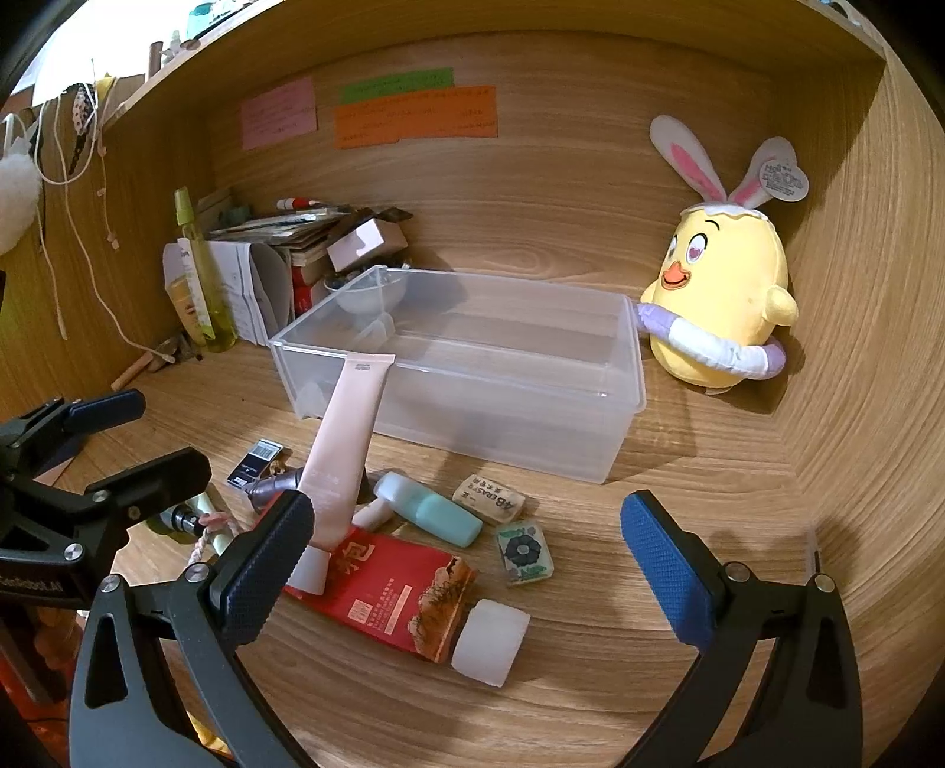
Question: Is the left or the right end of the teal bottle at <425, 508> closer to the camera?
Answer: Right.

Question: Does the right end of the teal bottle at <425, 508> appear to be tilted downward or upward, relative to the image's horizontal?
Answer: Down.

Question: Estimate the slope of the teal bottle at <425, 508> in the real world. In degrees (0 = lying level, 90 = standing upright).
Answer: 3°.

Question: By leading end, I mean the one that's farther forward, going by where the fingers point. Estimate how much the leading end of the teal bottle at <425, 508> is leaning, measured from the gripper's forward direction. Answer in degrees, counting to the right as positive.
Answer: -60

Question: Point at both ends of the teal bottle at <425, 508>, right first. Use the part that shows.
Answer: <476, 537> and <375, 477>

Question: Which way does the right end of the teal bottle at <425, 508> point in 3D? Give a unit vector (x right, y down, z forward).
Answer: x=0.85, y=0.34, z=-0.41

